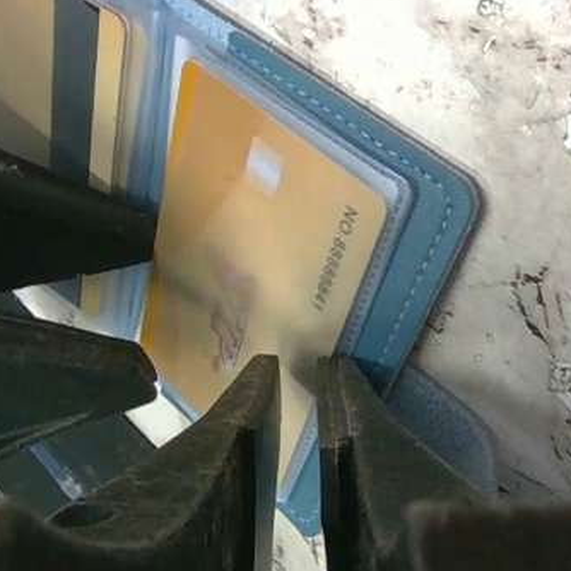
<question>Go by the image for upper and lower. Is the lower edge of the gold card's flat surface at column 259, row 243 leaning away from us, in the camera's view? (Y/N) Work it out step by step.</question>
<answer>Normal (right, down, forward): x=-0.68, y=0.33, z=-0.66
Result: Y</answer>
